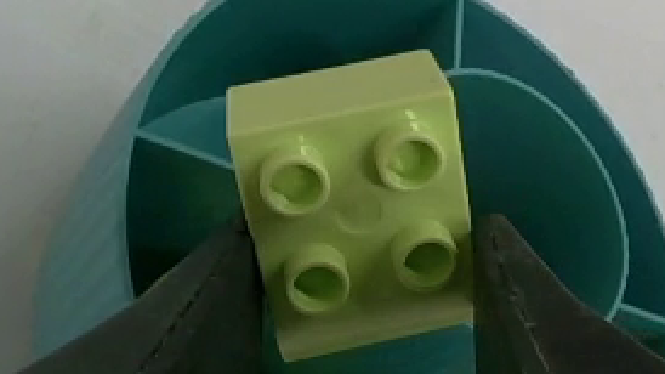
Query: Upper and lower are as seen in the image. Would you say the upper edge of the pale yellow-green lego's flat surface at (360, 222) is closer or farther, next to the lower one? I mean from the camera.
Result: Closer.
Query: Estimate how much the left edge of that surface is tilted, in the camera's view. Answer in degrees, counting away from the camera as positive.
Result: -7
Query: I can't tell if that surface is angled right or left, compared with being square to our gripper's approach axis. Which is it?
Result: Right.
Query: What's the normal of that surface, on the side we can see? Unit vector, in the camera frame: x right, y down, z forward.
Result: x=0.09, y=0.29, z=-0.95
